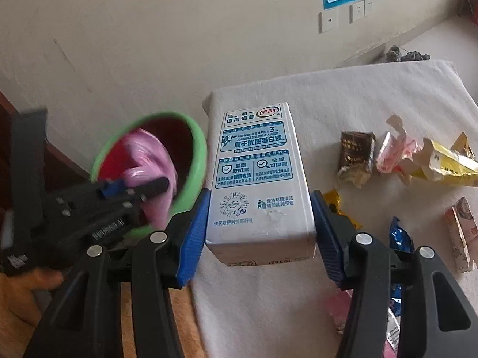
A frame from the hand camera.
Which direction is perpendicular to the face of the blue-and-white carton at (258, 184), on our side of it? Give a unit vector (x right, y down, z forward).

x=-0.23, y=-0.61, z=-0.76

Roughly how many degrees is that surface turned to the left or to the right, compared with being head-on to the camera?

Left by 12°

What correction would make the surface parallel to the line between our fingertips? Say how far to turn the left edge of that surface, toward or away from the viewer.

Turn it toward the viewer by 10°

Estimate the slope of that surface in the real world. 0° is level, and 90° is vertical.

13°

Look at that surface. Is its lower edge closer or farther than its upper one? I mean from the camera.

Closer

